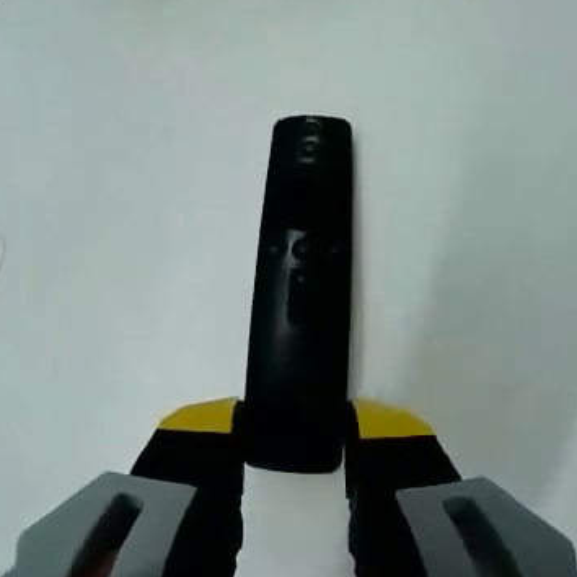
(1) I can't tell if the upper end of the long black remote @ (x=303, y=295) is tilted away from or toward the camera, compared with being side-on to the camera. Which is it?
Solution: Away.
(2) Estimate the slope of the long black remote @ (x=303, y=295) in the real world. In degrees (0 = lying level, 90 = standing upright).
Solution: 7°.
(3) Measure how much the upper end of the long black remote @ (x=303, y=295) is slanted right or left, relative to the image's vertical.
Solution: 3° right.
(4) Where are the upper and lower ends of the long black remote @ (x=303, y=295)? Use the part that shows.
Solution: (x=311, y=116) and (x=292, y=472)
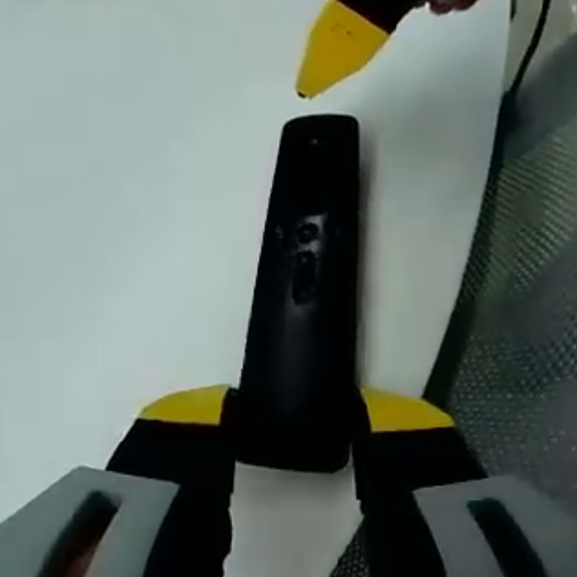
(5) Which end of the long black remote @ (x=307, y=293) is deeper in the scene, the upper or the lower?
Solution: Upper.
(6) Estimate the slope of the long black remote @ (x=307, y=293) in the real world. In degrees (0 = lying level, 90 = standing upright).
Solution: 4°.
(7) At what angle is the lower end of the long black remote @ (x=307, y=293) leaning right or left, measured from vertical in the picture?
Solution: 6° left.
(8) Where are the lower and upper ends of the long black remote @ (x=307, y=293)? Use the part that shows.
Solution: (x=288, y=470) and (x=323, y=113)
